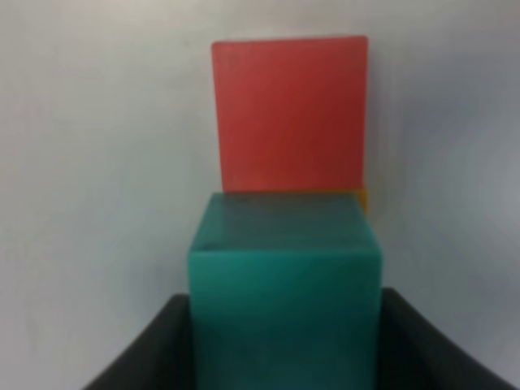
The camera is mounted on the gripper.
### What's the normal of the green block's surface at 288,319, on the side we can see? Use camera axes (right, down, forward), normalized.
(0.02, 0.28, -0.96)

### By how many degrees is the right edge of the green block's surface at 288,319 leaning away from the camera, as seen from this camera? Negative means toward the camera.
5

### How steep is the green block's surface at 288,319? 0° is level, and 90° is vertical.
1 degree.

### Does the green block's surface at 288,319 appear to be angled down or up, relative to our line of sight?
Down.

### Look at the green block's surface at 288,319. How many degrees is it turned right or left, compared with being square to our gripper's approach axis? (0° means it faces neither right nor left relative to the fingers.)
0 degrees.

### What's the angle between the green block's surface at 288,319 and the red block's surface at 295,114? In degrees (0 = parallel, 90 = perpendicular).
2 degrees.

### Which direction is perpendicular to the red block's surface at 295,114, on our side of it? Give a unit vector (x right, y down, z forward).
(0.04, 0.25, -0.97)

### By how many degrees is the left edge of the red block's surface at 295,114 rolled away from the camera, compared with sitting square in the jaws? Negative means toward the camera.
0

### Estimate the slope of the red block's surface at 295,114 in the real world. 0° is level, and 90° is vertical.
2 degrees.

